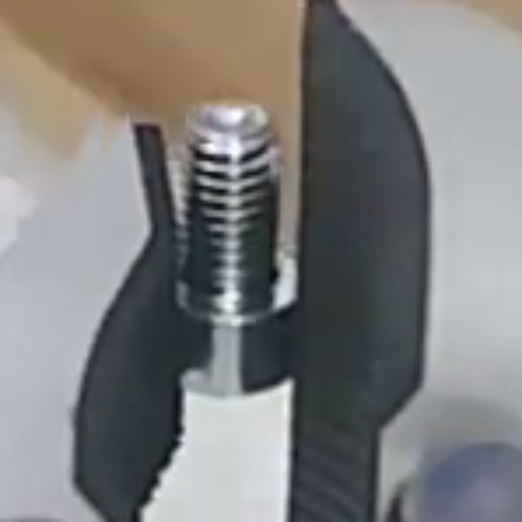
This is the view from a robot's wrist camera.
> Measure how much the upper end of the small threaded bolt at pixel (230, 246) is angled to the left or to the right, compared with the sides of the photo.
2 degrees left
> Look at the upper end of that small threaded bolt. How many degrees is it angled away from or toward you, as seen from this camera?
4 degrees away
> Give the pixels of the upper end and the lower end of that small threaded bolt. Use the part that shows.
(224, 102) and (237, 394)
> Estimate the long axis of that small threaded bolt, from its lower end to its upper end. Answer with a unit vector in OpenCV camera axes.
x=-0.05, y=-1.00, z=0.06
